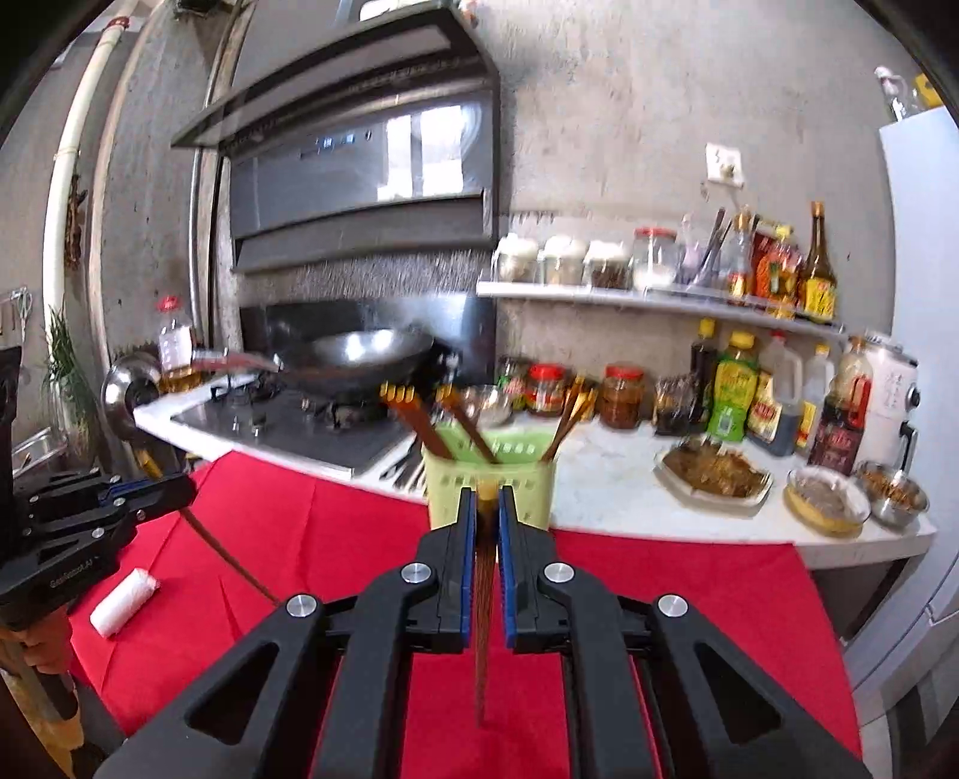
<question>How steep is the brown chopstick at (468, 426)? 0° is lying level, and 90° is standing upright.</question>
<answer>55 degrees.</answer>
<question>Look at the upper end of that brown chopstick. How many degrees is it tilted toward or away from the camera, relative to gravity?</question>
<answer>Toward by 26 degrees.</answer>
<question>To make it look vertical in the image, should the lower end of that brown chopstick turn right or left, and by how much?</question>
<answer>Turn it left by 35 degrees.</answer>
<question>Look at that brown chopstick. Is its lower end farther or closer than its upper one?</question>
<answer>Farther.</answer>
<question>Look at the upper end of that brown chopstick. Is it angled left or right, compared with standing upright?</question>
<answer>Left.</answer>
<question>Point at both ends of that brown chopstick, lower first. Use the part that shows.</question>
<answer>(496, 466) and (441, 387)</answer>
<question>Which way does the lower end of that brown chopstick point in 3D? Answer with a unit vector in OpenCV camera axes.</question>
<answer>[0.39, 0.65, 0.65]</answer>
